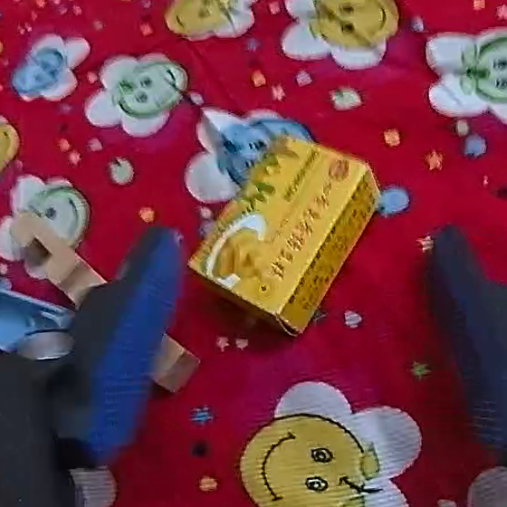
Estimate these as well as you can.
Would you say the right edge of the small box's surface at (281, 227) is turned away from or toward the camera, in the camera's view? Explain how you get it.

Normal (right, down, forward): [-0.36, -0.35, -0.87]
Result: toward the camera

